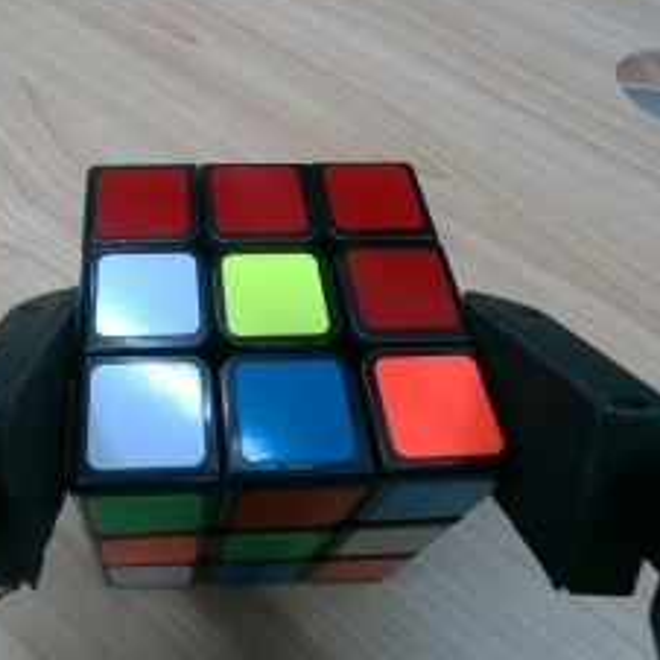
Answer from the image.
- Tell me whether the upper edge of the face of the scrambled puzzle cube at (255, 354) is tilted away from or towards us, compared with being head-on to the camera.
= Away
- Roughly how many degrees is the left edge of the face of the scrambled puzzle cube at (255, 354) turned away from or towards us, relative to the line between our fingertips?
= Towards by 1°
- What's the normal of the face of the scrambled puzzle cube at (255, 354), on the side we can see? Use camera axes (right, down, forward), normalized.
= [0.19, -0.54, -0.82]
